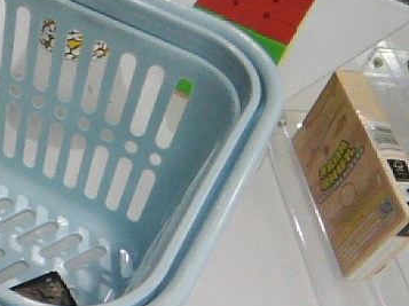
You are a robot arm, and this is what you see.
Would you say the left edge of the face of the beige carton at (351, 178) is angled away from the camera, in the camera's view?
Yep.

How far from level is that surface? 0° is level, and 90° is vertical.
89°.

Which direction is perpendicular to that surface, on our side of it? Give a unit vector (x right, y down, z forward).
[-0.93, -0.07, -0.37]

